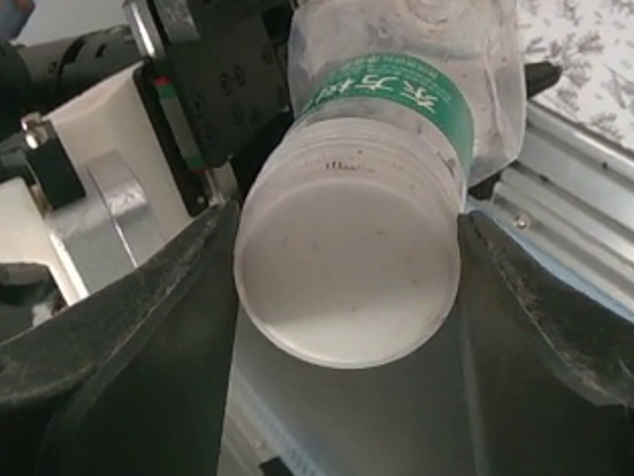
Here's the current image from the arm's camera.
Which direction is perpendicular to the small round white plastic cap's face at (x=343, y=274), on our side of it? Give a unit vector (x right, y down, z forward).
[-0.19, 0.44, -0.88]
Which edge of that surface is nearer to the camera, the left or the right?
Right.
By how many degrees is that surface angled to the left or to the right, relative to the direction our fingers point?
Left by 10°.
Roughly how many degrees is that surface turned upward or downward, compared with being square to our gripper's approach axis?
Up by 32°.
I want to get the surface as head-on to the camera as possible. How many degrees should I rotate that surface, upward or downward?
Turn it up by 29°.
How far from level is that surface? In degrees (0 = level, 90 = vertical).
43°.
